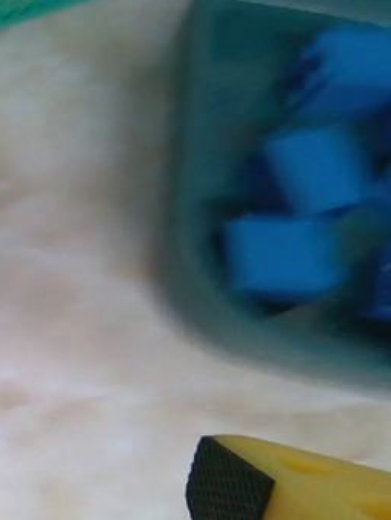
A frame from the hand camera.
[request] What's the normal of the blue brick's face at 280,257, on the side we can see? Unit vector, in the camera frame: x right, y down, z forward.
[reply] x=0.38, y=-0.35, z=-0.86
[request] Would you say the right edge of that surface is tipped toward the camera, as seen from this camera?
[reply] no
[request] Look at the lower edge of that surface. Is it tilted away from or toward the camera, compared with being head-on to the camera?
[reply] toward the camera
